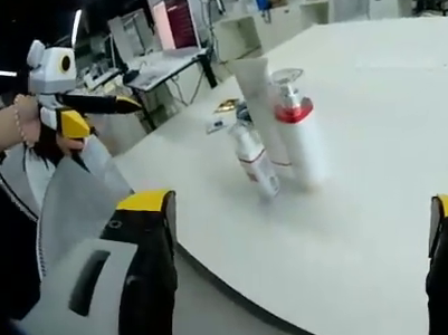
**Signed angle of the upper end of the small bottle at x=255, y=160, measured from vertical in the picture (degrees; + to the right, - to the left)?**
-28

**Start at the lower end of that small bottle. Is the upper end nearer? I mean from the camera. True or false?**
True

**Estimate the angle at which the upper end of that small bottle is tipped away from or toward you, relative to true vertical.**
Away from me by 6 deg

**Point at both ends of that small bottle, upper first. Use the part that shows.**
x=236, y=122 and x=275, y=197

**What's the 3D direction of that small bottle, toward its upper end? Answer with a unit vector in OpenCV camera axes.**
(-0.44, -0.75, -0.49)

